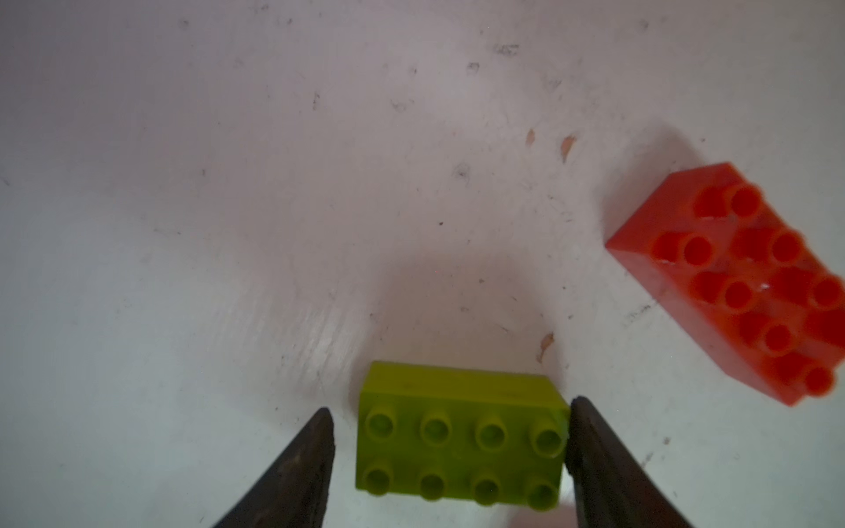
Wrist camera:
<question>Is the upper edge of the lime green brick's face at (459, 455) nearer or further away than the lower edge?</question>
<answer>Nearer.</answer>
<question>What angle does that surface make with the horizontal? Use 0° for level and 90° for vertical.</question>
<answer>3°.</answer>
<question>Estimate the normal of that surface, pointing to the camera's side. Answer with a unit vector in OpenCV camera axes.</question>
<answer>(-0.05, 0.07, -1.00)</answer>
